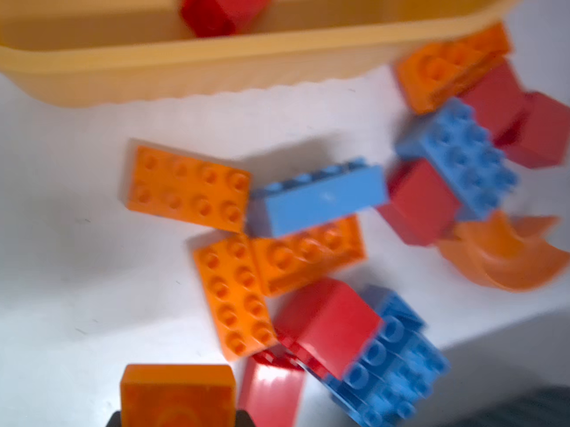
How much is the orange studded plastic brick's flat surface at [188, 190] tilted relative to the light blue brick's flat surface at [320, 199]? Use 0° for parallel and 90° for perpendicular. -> 1°
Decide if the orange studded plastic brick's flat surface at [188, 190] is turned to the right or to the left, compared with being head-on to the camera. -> to the right
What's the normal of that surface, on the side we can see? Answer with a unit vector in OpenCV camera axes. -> x=0.47, y=-0.02, z=-0.88
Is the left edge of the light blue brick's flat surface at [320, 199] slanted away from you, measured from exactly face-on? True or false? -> false
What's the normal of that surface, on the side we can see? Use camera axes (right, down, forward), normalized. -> x=0.46, y=-0.01, z=-0.89
